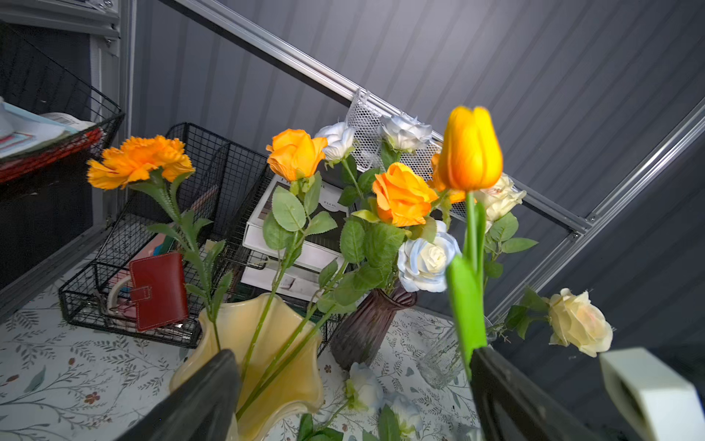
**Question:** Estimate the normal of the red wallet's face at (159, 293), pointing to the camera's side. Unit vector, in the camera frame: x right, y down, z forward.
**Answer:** [0.25, -0.14, -0.96]

